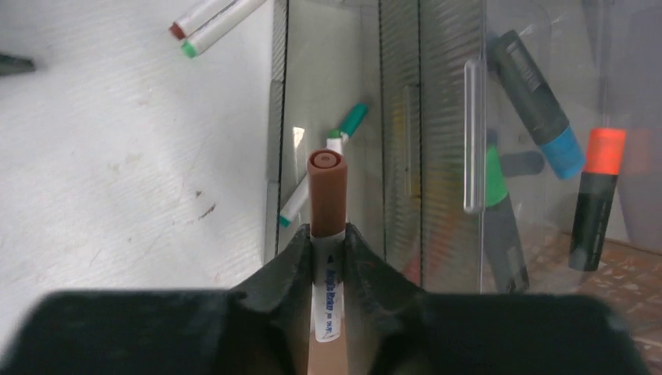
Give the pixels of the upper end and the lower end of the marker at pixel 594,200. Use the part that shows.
608,128 and 581,271

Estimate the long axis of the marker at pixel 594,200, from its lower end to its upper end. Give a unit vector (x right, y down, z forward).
[0.04, -0.98, -0.17]

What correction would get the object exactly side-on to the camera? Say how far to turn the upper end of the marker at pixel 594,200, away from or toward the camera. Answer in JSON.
{"turn": "away", "degrees": 8}

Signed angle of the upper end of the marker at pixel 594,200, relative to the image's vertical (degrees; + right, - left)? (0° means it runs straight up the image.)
11

